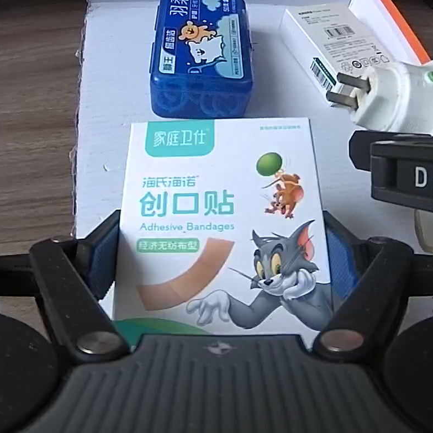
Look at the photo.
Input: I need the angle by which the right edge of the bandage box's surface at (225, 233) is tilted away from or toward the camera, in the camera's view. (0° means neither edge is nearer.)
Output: 2° toward
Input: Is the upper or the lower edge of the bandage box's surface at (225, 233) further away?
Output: upper
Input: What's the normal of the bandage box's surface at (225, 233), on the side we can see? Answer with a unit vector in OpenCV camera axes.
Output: (-0.04, -0.38, -0.92)
